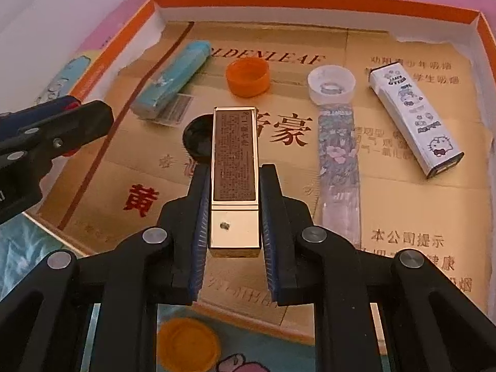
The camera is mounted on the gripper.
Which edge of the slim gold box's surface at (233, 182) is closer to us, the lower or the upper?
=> The lower edge
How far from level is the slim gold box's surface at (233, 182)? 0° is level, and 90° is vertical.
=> 12°
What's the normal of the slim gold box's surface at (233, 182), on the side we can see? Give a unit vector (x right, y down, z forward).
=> [0.01, -0.38, -0.93]
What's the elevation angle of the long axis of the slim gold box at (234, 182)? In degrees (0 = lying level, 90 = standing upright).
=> 5°
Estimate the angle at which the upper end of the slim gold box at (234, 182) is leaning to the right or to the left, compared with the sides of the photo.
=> 1° to the right
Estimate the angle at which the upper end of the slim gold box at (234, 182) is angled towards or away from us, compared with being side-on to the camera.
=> 24° away from us
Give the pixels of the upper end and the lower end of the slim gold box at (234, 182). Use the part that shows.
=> (236, 107) and (232, 257)
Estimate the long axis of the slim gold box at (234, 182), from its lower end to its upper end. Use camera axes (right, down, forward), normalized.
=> [0.00, -0.93, 0.38]
